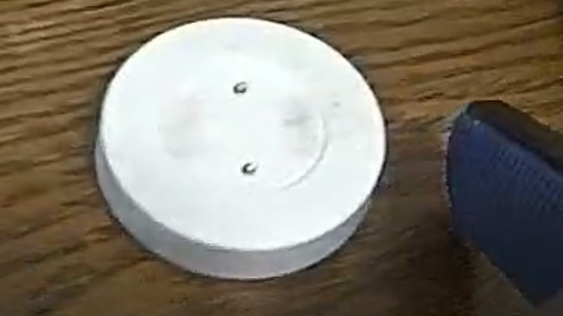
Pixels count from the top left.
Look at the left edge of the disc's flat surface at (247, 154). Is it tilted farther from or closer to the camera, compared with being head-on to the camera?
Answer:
closer to the camera
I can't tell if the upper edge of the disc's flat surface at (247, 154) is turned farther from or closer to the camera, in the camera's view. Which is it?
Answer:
farther from the camera
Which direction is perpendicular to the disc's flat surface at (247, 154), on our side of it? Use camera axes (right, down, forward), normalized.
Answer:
[0.16, -0.51, -0.85]
